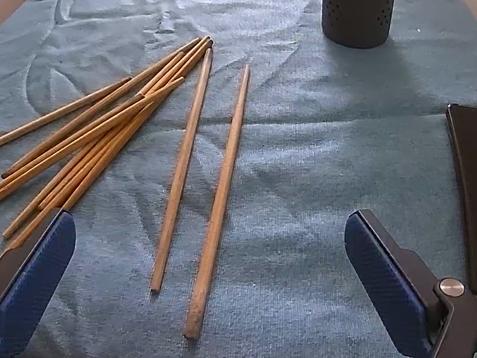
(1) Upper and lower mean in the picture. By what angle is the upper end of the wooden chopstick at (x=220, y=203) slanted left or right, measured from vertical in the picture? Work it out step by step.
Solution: Ends: upper (x=247, y=64); lower (x=189, y=339)
Result: right by 12 degrees
